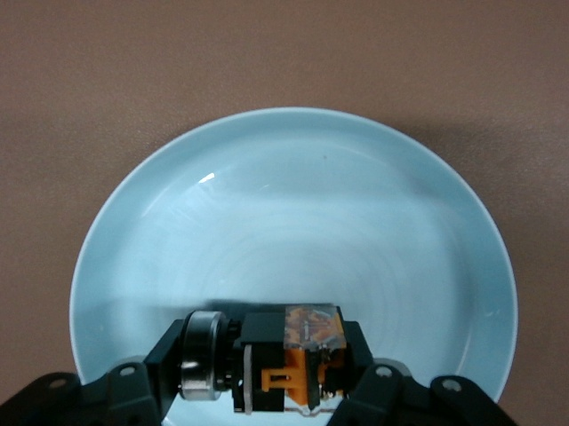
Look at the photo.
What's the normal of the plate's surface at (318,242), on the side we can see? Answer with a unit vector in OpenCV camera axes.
x=-0.04, y=0.20, z=-0.98
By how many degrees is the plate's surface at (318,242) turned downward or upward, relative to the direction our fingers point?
7° down.
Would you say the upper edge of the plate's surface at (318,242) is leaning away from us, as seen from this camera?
No.
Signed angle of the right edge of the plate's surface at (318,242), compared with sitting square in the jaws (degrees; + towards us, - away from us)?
2
